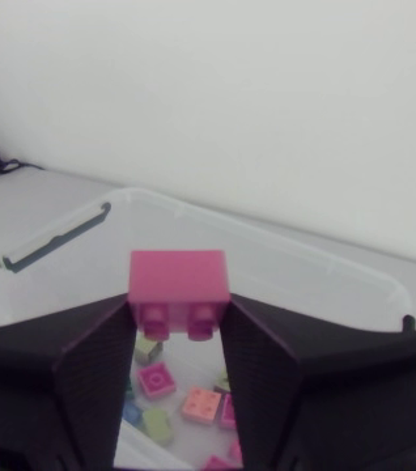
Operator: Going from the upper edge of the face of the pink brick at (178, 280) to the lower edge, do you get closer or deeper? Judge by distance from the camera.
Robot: closer
